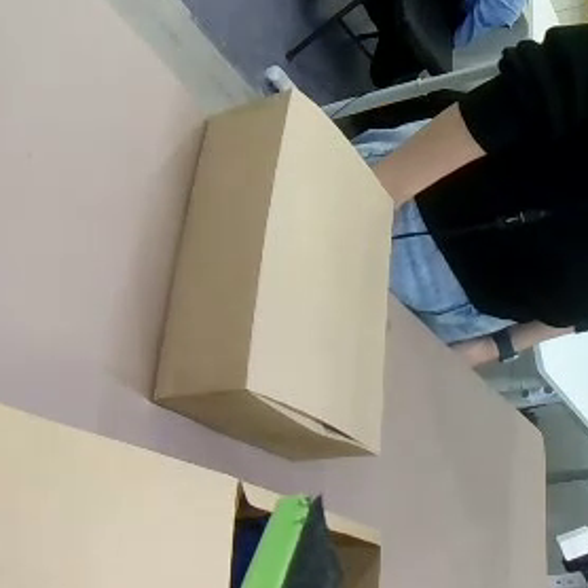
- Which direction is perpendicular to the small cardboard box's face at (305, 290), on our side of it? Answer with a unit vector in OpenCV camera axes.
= (0.83, -0.15, -0.54)
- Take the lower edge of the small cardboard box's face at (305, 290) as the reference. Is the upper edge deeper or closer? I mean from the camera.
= Deeper
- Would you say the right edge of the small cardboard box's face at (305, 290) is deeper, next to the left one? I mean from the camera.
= Yes
